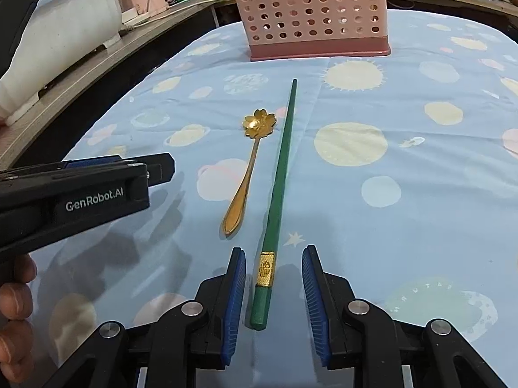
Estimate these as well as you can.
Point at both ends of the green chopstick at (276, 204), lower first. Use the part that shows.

(256, 330) and (295, 79)

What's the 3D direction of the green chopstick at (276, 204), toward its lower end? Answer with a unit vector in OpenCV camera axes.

(-0.16, 0.74, -0.65)

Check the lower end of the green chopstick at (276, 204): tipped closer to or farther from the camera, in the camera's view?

Closer to the camera

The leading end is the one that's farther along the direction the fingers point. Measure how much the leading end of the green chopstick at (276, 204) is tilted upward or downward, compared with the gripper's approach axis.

Upward by 33 degrees

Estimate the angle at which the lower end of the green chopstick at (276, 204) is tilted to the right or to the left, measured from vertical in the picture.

To the left by 9 degrees

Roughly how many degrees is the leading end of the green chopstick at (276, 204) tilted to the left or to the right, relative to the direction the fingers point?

To the right by 8 degrees

